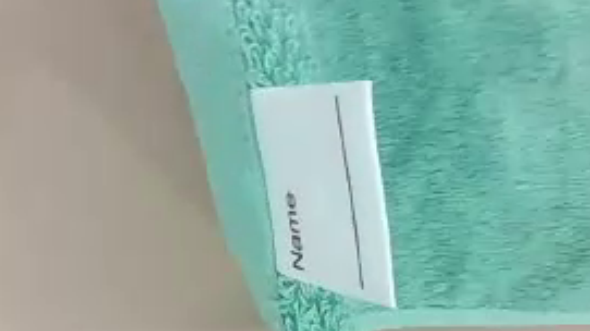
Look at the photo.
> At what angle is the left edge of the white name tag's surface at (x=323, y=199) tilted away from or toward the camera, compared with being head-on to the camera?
away by 25°
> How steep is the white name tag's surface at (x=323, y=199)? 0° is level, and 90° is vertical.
30°
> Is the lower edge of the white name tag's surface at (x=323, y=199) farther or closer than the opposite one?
farther
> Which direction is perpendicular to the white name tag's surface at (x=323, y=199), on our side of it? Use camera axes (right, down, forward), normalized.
[-0.44, 0.27, -0.86]
